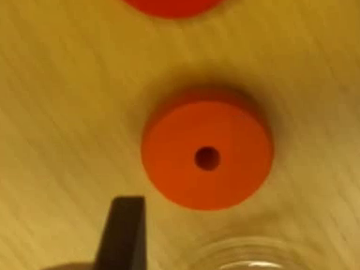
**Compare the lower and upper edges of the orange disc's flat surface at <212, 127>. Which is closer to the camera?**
Upper

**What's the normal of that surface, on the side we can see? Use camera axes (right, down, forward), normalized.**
(-0.03, 0.46, -0.89)

